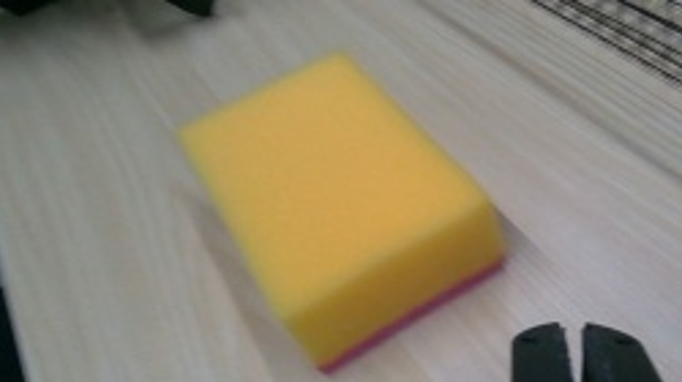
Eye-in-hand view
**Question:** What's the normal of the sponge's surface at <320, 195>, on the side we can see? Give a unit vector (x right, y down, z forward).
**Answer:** (-0.35, -0.70, -0.63)

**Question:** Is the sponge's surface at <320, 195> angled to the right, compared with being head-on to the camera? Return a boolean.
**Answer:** false

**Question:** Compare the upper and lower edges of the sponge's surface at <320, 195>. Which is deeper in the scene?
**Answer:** the upper edge

